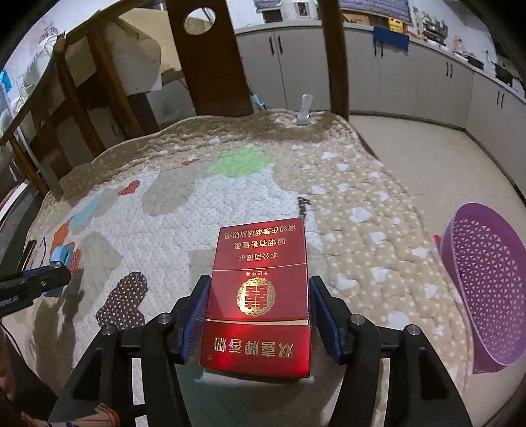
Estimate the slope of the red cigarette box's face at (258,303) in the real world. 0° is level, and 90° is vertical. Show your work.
Normal (right, down, forward): (-0.24, -0.62, -0.75)
Up: (-0.18, -0.70, -0.69)
Result: 7 deg
